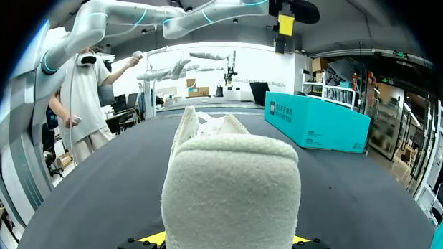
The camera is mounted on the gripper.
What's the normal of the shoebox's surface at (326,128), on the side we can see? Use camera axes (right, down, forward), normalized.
(0.02, 0.23, -0.97)
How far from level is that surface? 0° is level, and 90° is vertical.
90 deg
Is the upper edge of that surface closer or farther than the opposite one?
closer
